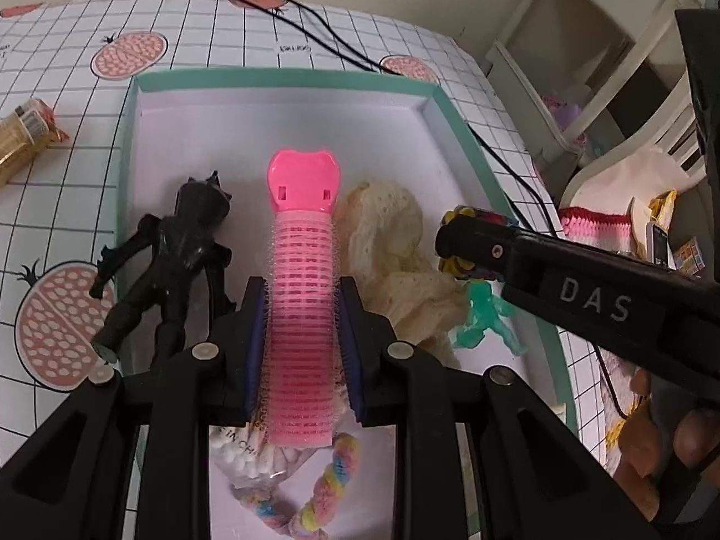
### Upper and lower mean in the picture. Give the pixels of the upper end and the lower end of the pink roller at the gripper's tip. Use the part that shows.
<304, 149> and <300, 448>

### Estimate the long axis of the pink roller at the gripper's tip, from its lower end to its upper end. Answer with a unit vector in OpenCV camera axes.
x=-0.04, y=-0.98, z=0.19

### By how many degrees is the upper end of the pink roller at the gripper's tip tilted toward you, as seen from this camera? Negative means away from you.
-7

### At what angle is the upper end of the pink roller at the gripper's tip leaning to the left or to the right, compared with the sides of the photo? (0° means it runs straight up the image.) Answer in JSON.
{"direction": "right", "degrees": 1}

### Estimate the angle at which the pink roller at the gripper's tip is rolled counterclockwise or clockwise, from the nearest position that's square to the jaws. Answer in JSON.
{"direction": "CW", "degrees": 1}

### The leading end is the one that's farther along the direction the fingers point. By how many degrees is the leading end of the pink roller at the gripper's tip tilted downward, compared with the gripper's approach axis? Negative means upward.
-52

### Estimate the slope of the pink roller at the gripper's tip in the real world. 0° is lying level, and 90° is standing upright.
9°.

